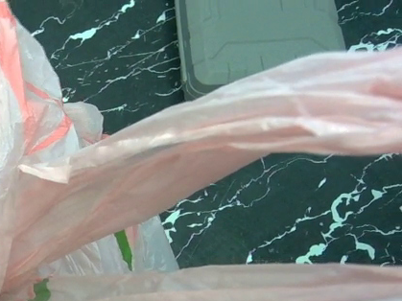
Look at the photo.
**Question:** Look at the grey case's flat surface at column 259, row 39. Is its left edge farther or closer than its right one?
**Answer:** closer

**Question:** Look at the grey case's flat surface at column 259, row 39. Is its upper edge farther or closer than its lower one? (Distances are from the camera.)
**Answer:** farther

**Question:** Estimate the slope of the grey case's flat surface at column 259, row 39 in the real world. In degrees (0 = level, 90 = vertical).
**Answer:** 0 degrees

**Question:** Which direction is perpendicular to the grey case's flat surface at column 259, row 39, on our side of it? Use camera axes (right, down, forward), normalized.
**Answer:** [0.24, -0.49, -0.84]

